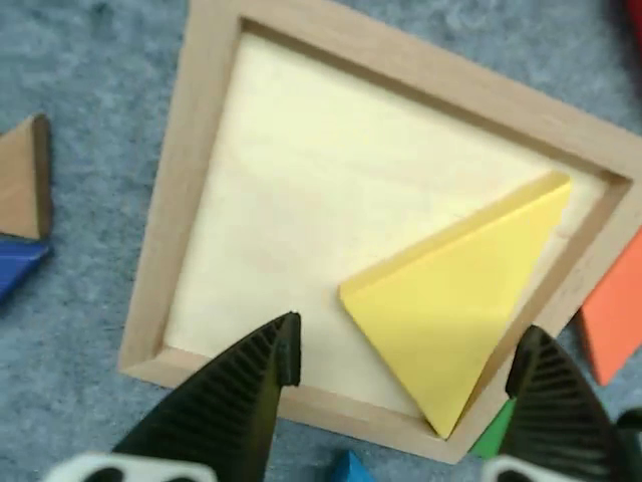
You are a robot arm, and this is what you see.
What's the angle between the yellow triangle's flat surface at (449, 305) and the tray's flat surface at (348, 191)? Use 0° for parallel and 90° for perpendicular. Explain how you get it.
Normal (right, down, forward): x=0.01, y=0.46, z=-0.89
Other normal: x=-0.03, y=0.45, z=-0.89
Result: 2 degrees.
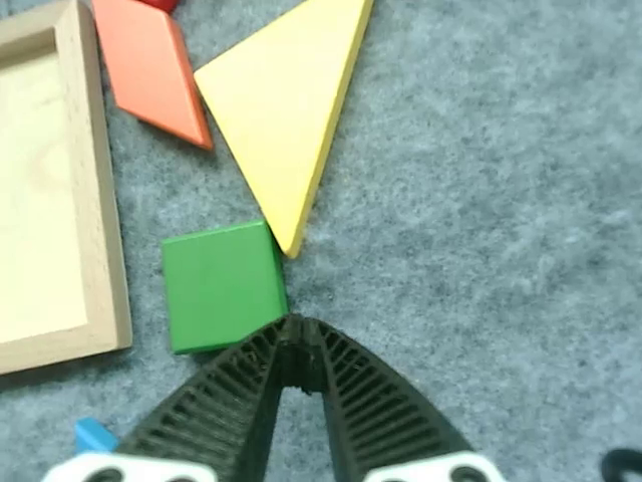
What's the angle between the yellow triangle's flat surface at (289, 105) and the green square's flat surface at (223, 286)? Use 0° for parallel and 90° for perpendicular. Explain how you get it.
Normal (right, down, forward): x=-0.23, y=-0.15, z=-0.96
Other normal: x=-0.21, y=-0.16, z=-0.96
Result: 1 degree.
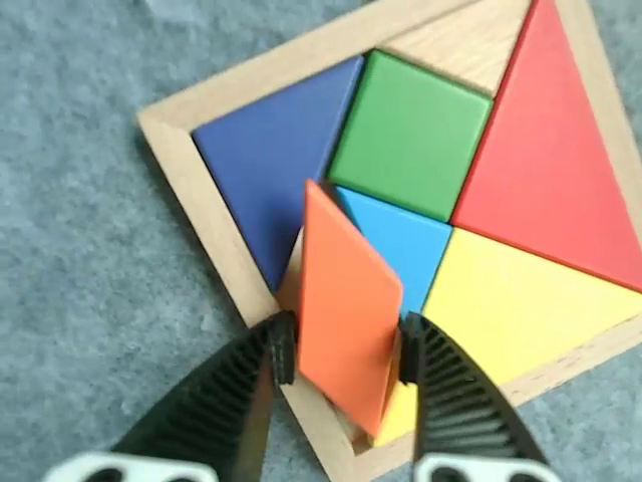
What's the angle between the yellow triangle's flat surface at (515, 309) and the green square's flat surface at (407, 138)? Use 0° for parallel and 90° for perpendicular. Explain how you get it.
Normal (right, down, forward): x=0.10, y=0.13, z=-0.99
Other normal: x=0.09, y=0.11, z=-0.99
Result: 1 degree.
